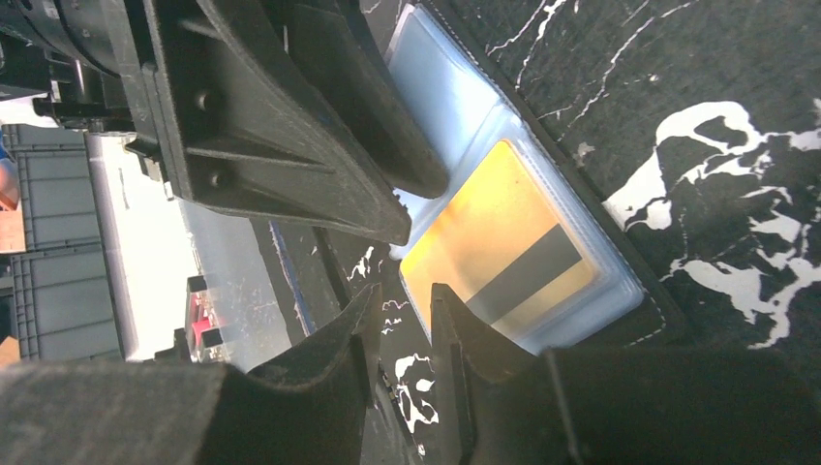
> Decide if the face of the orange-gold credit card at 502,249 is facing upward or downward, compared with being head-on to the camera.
downward
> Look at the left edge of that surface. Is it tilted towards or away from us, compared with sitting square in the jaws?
away from us
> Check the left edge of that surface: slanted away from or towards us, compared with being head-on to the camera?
away from us
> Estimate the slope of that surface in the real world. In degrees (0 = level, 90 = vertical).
6 degrees
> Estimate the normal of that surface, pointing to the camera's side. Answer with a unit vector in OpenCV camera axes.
(-0.75, 0.10, -0.65)
